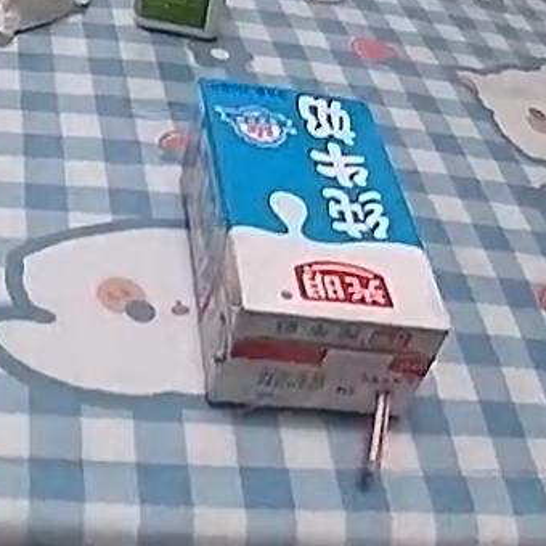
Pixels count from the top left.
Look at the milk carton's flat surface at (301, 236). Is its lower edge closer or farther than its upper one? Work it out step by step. Normal (right, down, forward): x=0.28, y=-0.70, z=-0.65
Result: Closer
